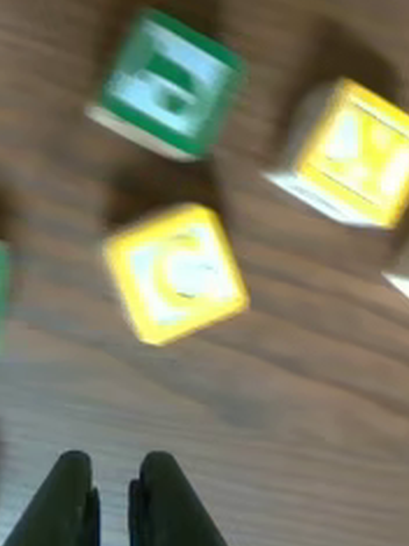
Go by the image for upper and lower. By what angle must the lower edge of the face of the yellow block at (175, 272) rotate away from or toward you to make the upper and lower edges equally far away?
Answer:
turn it 6 deg toward me
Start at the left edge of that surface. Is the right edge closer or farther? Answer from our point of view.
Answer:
farther
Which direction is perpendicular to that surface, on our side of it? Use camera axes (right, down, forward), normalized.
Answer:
[0.23, 0.11, -0.97]
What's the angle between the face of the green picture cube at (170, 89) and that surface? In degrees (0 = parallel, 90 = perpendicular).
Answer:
1 deg
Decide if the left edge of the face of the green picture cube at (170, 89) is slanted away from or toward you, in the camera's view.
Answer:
toward me
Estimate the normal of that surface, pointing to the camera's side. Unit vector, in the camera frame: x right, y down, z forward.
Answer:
[0.20, 0.10, -0.97]
